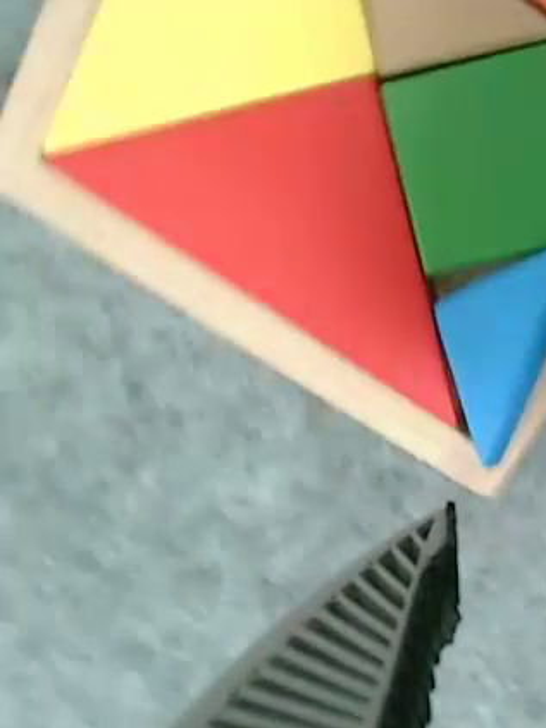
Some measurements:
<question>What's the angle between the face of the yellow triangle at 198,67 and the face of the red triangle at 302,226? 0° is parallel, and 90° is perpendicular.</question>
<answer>1°.</answer>
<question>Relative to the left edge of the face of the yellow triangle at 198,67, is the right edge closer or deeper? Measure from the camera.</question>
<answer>Closer.</answer>
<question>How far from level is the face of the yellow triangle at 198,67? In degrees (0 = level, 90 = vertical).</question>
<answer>1°.</answer>
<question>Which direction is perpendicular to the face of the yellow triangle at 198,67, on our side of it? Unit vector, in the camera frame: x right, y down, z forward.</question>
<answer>x=-0.42, y=0.20, z=-0.89</answer>
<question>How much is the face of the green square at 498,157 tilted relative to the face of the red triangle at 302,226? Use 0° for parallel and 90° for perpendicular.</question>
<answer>2°.</answer>
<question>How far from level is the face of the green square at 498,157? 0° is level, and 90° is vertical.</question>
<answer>3°.</answer>
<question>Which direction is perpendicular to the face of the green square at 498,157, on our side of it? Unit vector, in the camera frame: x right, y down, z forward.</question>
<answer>x=-0.37, y=0.20, z=-0.91</answer>
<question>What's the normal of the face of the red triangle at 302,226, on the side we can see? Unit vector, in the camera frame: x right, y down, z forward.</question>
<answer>x=-0.41, y=0.21, z=-0.89</answer>
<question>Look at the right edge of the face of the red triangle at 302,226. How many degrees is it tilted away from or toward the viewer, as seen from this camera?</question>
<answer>Toward by 22°.</answer>
